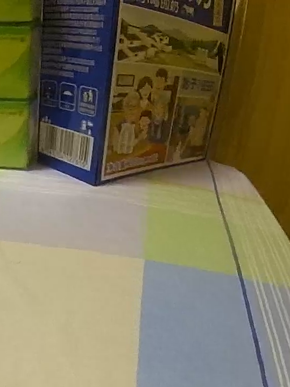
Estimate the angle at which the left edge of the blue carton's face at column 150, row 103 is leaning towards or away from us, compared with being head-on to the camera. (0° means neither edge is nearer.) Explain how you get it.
Normal (right, down, forward): [0.78, 0.37, -0.51]
Result: 55° towards

